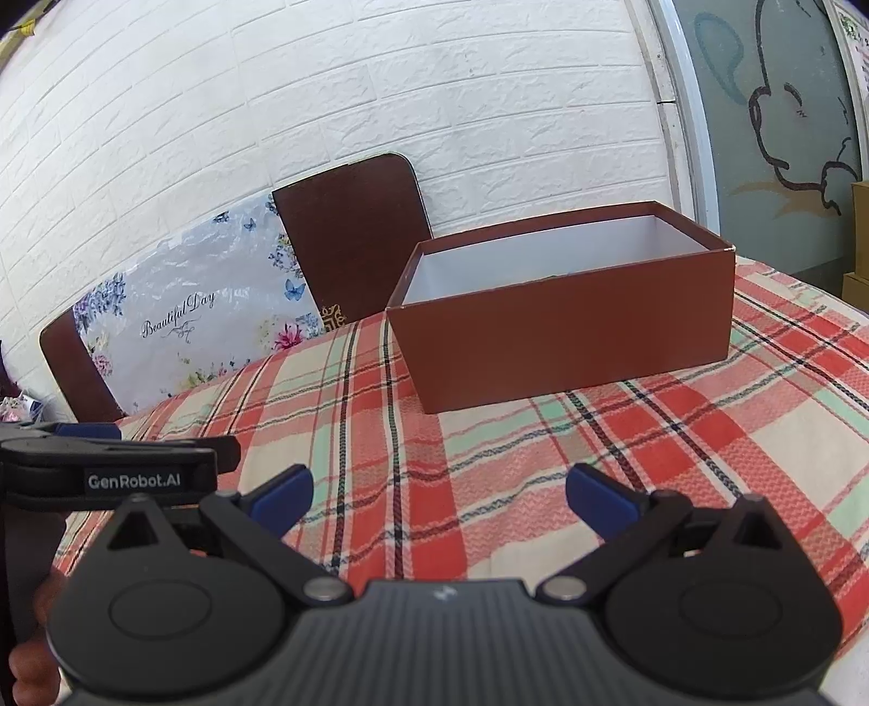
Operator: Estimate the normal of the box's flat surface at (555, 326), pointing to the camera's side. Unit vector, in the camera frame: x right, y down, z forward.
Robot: [-0.09, 0.56, -0.83]
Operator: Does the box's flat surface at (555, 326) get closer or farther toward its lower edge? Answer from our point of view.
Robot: farther
